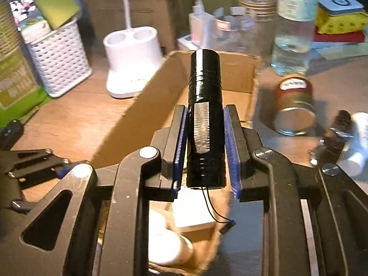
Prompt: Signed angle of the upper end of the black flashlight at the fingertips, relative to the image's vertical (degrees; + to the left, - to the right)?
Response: -1

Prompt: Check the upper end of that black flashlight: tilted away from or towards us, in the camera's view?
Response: Away.

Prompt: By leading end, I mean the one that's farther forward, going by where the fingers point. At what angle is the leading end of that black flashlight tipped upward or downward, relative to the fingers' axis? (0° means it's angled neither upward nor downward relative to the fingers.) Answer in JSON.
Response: {"direction": "up", "degrees": 35}

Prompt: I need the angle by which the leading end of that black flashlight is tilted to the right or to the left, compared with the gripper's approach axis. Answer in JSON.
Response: {"direction": "right", "degrees": 2}

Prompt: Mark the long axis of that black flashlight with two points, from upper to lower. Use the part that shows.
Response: column 207, row 48 and column 204, row 189

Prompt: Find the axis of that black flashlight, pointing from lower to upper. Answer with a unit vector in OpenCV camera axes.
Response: [0.07, -0.95, 0.30]

